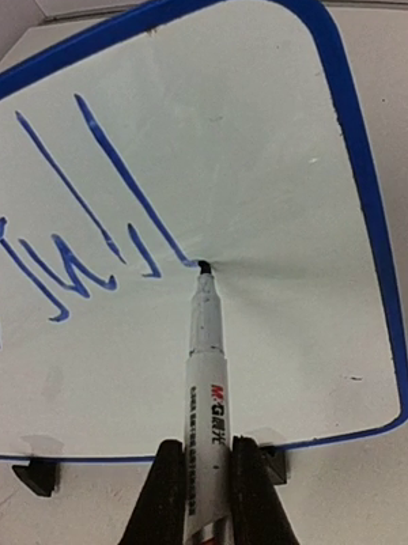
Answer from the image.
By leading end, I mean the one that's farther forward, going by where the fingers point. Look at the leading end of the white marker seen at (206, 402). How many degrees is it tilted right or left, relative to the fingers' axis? 0°.
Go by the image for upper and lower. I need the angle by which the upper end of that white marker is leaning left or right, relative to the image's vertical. 0°.
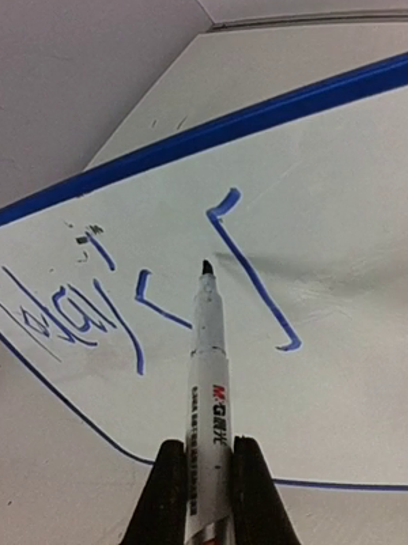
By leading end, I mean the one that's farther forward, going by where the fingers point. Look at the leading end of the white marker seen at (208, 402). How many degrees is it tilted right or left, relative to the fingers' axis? 0°.
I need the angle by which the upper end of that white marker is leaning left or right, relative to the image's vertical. Right by 1°.
